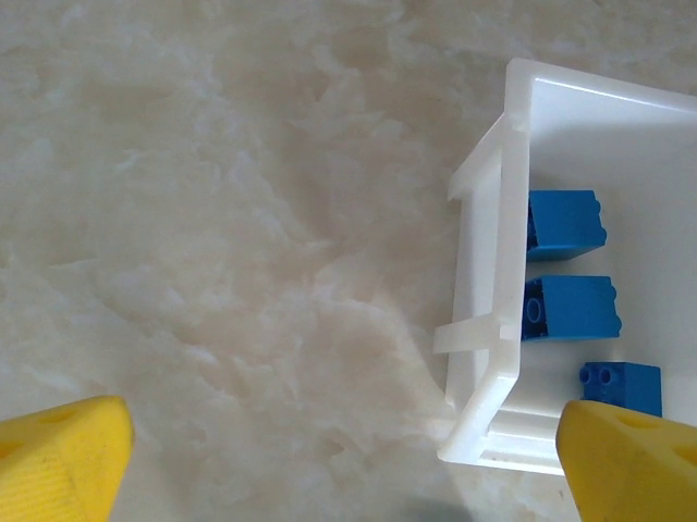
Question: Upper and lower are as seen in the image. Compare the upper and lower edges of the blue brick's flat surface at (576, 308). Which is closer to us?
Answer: The lower edge.

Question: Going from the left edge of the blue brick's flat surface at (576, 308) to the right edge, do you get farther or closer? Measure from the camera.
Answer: Farther.

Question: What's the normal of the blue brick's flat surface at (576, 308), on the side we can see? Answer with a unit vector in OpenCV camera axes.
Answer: (0.12, -0.24, -0.96)

